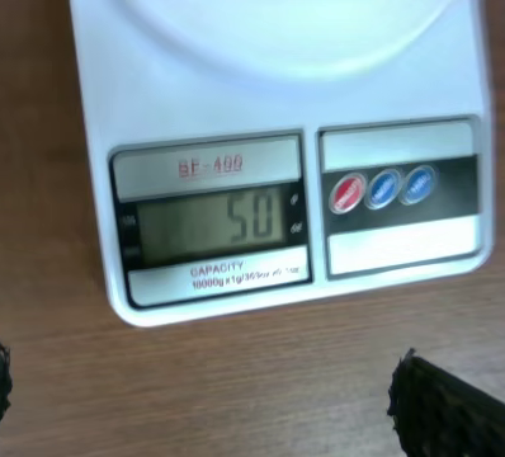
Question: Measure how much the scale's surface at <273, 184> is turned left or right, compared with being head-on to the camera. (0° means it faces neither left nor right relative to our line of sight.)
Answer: Right by 19 deg.

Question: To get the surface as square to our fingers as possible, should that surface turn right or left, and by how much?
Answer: Turn it left by 10 deg.

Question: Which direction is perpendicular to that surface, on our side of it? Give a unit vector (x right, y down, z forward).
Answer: [0.27, 0.09, -0.96]

